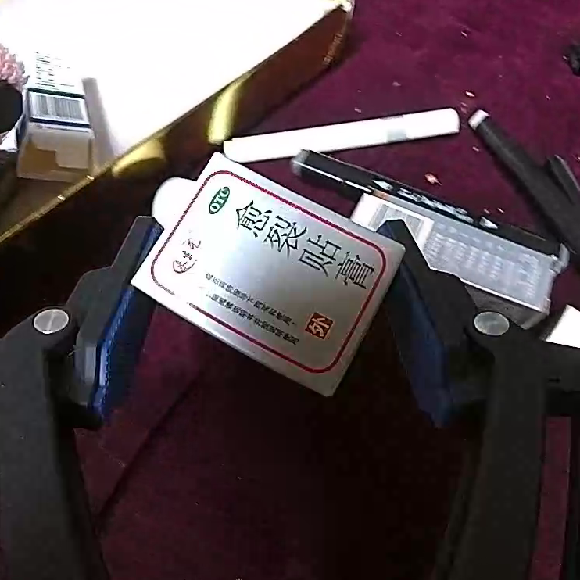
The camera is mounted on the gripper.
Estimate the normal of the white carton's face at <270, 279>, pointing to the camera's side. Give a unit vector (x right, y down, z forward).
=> x=0.02, y=-0.15, z=-0.99
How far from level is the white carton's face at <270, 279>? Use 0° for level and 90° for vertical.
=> 13°
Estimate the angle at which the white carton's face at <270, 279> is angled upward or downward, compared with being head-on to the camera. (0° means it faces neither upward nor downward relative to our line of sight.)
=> up by 10°
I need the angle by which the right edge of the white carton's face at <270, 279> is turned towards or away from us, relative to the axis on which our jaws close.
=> towards by 2°
